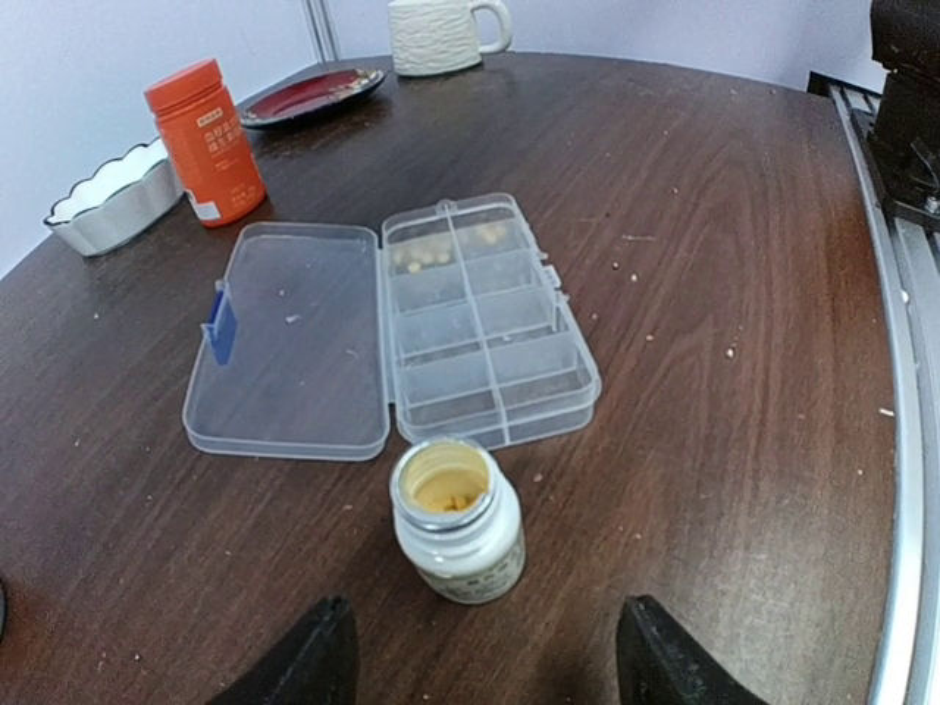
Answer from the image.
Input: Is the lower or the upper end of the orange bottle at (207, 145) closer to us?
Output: upper
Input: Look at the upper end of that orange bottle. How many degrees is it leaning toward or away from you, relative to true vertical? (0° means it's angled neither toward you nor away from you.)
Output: away by 1 deg
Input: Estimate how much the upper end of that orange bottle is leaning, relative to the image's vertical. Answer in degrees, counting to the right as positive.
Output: -22
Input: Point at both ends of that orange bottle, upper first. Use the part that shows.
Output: (179, 71) and (238, 218)
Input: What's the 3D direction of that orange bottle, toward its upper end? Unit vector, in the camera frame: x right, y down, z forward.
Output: [-0.14, -0.70, -0.71]
